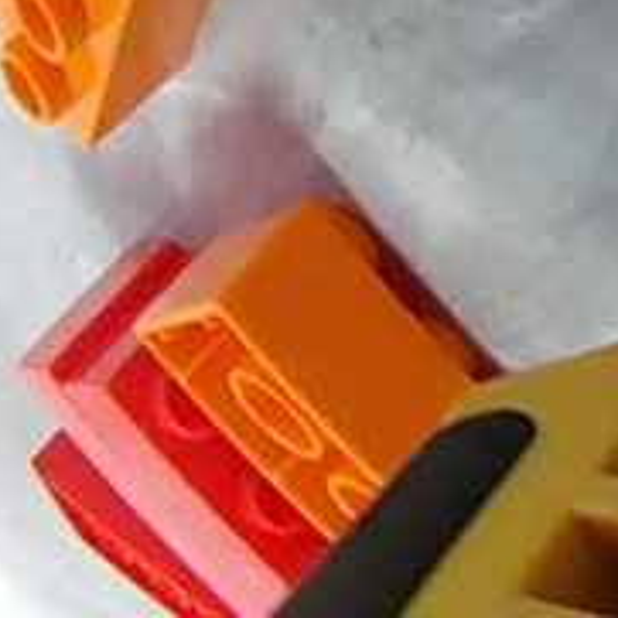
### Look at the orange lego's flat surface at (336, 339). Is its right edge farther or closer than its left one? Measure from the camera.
farther

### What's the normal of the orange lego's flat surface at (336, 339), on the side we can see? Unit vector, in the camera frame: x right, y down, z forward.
(0.42, -0.22, -0.88)

